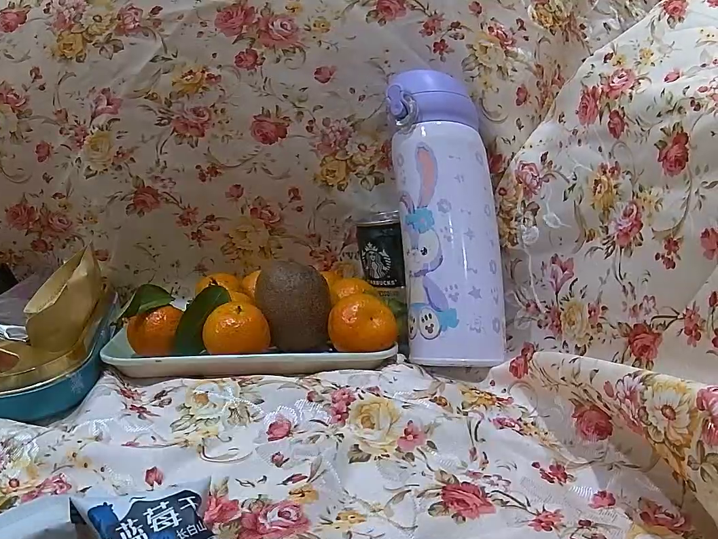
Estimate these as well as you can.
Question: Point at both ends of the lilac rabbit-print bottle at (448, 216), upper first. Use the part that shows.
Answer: (423, 69) and (456, 365)

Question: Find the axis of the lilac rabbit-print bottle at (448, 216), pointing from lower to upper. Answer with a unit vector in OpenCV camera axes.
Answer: (-0.04, -0.99, 0.13)

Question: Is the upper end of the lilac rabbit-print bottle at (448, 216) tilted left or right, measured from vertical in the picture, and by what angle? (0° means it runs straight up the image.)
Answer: 6° left

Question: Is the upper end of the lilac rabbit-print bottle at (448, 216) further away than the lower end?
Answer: yes

